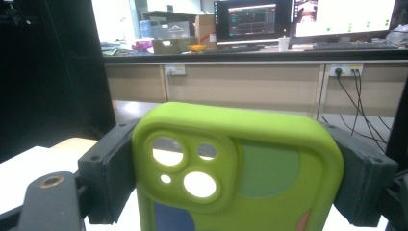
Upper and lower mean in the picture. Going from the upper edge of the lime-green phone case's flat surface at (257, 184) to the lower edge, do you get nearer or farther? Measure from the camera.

Farther

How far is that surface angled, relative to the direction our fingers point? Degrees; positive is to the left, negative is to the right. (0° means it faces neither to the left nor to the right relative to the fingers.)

8

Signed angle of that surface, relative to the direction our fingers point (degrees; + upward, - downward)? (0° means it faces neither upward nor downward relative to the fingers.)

1

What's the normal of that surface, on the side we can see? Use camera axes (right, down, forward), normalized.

[-0.13, 0.29, -0.95]

